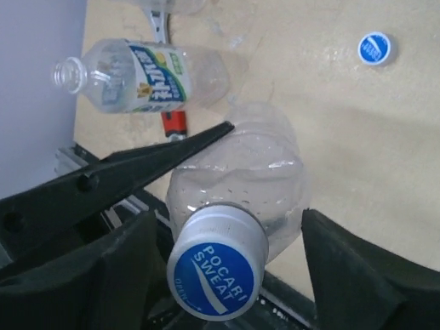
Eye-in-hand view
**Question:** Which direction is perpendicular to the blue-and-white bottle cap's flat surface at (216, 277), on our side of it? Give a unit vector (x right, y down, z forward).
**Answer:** (-0.18, 0.28, -0.94)

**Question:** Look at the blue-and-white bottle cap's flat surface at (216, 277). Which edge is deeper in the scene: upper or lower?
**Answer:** the lower edge

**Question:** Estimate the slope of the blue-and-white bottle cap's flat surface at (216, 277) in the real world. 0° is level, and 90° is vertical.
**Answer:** 30 degrees

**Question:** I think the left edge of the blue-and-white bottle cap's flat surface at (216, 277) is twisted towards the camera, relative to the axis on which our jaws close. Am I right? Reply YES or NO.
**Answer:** NO

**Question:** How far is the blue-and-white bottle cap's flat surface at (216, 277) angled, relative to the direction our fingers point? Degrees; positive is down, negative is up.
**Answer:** -31

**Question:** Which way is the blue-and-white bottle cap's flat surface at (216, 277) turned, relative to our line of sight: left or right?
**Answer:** left

